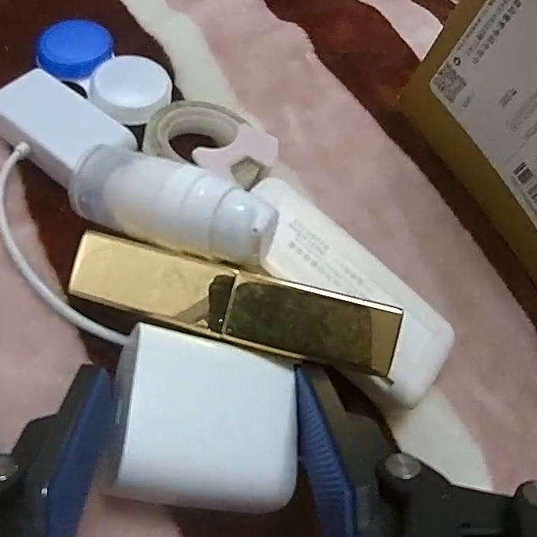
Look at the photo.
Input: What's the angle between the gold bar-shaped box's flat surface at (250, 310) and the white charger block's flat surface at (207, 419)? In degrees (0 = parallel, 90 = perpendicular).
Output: 25°
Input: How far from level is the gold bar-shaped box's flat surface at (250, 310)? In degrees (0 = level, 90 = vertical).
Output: 21°
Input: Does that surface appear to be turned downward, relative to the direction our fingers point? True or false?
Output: false
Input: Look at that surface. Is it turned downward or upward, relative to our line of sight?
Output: up
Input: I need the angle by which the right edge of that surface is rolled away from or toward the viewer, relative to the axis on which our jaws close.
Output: 5° toward
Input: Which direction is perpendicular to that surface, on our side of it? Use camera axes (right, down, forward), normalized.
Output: (0.05, -0.27, -0.96)
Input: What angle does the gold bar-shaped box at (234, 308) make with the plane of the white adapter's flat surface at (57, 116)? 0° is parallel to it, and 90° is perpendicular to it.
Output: 12°
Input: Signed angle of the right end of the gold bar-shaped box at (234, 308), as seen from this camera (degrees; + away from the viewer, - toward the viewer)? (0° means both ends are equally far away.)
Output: -5
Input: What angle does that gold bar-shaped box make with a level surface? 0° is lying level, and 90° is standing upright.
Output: 11°
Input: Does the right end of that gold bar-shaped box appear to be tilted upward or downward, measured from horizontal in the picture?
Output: down
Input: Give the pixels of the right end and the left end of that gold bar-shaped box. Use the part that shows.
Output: (395, 348) and (74, 263)
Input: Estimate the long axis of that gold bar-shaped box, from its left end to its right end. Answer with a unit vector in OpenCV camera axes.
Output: (0.97, 0.25, -0.03)
